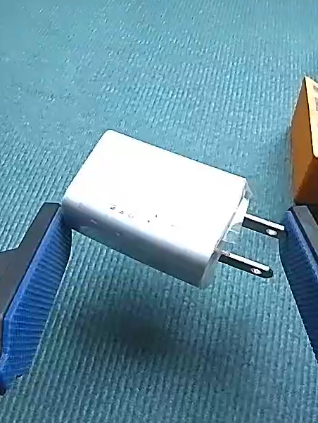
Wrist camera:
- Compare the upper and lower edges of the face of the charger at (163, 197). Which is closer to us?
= Lower.
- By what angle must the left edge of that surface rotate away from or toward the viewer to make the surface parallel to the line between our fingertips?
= Turn it toward the viewer by 2 degrees.
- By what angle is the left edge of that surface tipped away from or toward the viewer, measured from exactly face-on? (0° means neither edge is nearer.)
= Away by 2 degrees.
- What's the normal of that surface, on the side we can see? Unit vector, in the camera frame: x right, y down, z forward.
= [-0.04, -0.42, -0.91]
